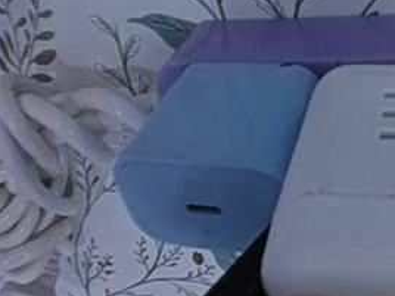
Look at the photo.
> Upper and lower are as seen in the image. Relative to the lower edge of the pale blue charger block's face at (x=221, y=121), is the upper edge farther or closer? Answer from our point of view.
Farther.
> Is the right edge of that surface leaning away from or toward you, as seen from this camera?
Toward me.
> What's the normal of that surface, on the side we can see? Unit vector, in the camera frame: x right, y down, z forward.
x=-0.25, y=-0.75, z=-0.61
